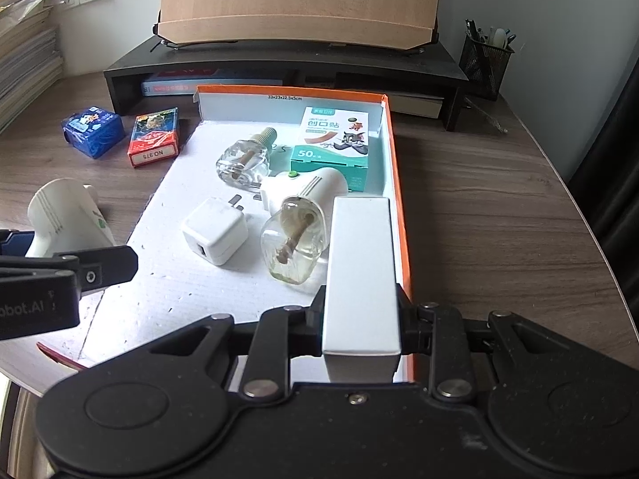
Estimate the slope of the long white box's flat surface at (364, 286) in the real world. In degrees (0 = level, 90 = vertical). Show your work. Normal (right, down, forward): [-0.11, -0.61, -0.78]
Up: [0.03, -0.63, -0.77]
Result: 8°
